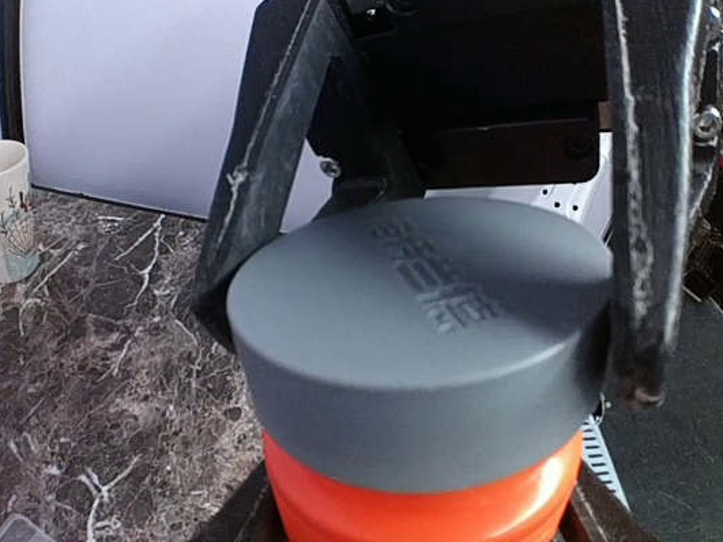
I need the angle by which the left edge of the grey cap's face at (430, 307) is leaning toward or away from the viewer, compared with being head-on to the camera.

away from the viewer by 5 degrees

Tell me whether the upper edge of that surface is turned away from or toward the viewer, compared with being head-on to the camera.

away from the viewer

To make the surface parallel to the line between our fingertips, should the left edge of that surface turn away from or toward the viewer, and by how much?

turn it toward the viewer by 3 degrees

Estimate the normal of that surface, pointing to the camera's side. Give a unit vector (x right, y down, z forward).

x=-0.11, y=-0.88, z=-0.47

